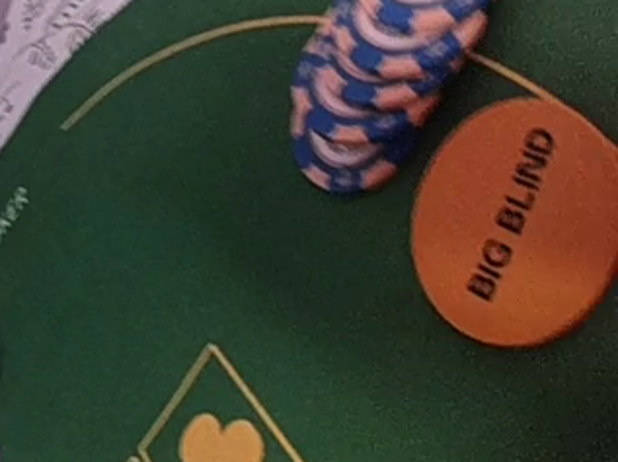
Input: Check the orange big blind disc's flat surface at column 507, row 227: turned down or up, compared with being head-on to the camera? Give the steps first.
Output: Normal (right, down, forward): x=-0.63, y=-0.21, z=-0.75
Result: Up
